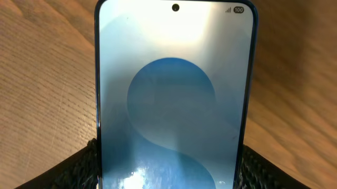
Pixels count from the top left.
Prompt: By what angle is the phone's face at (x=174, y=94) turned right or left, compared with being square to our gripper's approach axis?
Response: 1° left

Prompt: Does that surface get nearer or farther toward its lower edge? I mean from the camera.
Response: farther

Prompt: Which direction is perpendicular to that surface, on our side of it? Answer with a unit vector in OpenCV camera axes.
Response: [-0.02, 0.16, -0.99]

